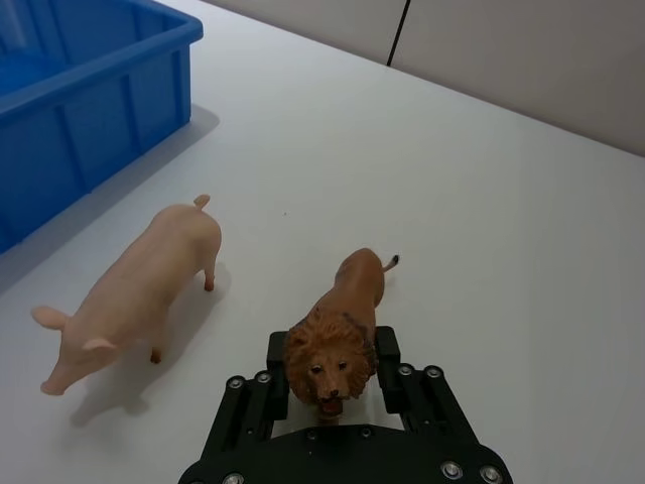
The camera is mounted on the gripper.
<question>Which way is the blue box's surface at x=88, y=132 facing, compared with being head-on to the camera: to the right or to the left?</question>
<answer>right</answer>
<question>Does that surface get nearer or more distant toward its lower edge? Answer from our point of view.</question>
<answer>more distant</answer>
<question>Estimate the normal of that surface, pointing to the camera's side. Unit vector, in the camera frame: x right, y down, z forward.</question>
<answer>x=0.90, y=0.44, z=-0.05</answer>
